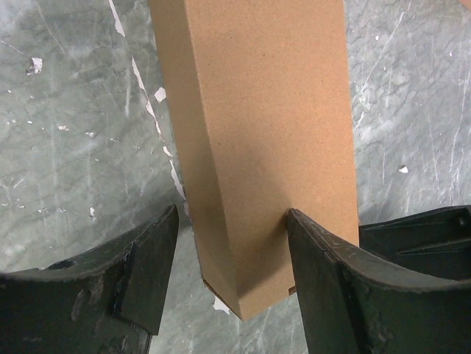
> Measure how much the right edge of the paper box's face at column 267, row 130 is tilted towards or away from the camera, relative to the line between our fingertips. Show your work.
Normal (right, down, forward): (0.48, 0.12, -0.87)
Line between the fingertips: (1.00, 0.00, -0.02)
Result: 30° away
